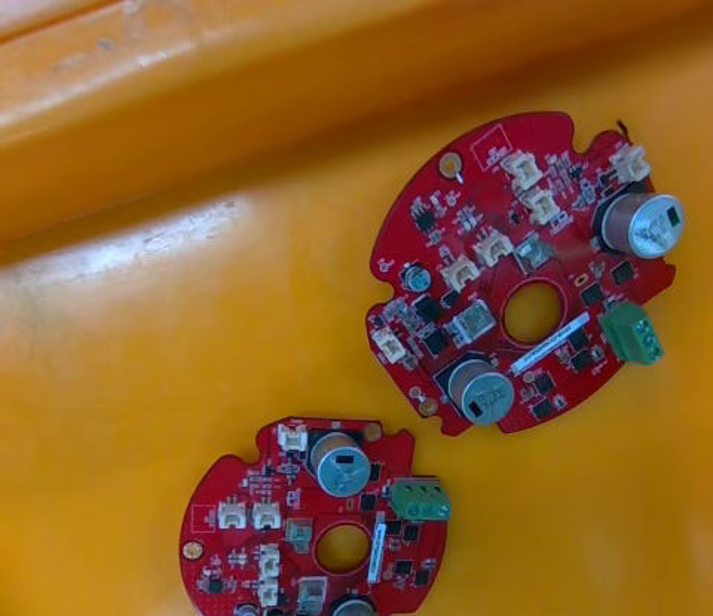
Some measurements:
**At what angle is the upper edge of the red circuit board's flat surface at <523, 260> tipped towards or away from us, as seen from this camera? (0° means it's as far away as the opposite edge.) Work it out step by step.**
Normal (right, down, forward): x=0.15, y=0.23, z=-0.96
Result: 11° towards us

